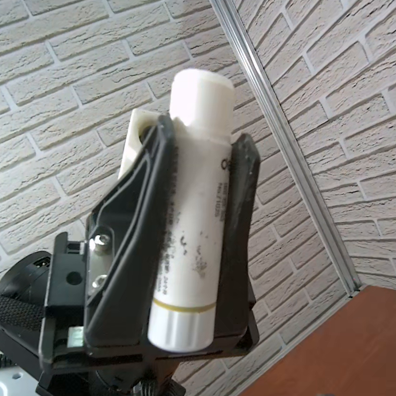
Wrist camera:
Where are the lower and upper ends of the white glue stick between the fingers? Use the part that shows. (181, 352) and (207, 71)
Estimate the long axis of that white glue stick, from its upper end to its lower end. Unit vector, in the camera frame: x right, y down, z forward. (-0.10, 0.99, 0.01)
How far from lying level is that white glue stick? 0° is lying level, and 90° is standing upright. 55 deg
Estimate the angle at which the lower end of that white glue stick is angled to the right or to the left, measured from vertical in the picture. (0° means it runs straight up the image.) 5 deg to the left
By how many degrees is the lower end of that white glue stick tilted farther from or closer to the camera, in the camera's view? 4 deg farther from the camera
